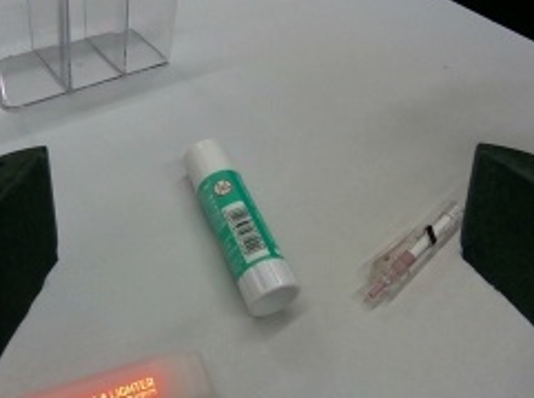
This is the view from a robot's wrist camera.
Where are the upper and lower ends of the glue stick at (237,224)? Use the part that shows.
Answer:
(196,143) and (280,310)
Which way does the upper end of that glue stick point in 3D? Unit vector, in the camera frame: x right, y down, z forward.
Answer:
(-0.42, -0.73, 0.53)
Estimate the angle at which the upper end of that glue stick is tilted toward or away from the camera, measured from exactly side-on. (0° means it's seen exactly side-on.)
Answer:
Away by 32 deg
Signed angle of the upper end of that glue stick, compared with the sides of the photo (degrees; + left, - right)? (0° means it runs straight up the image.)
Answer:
27
